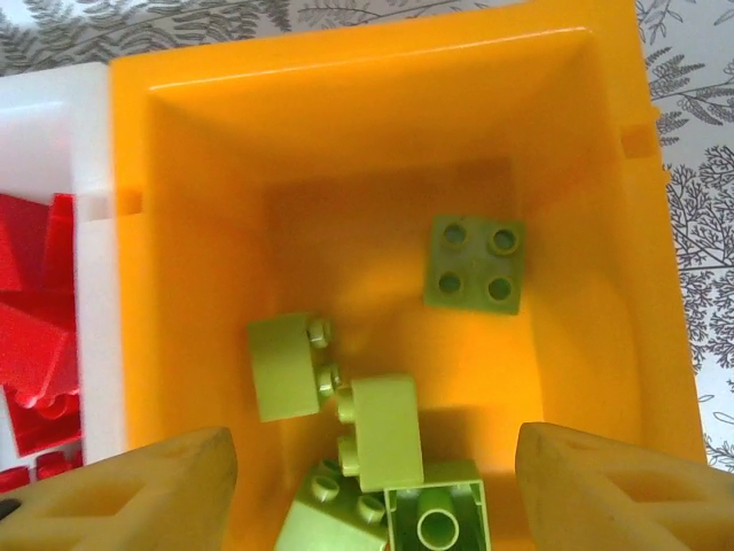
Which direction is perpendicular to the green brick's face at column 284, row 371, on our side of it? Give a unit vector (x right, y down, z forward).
(-0.09, -0.09, -0.99)
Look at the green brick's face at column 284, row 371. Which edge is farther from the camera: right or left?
Left
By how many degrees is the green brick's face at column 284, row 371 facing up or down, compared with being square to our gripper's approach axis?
31° up
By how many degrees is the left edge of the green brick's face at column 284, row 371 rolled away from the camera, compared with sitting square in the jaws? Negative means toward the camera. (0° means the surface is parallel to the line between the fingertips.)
5
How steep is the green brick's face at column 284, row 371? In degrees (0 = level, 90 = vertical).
1°
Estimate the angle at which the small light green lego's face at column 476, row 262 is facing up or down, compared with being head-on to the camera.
2° up
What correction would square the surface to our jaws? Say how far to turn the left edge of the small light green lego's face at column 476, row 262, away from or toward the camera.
Turn it 3° toward the camera
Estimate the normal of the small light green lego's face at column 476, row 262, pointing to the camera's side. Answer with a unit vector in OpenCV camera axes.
(-0.06, -0.01, -1.00)
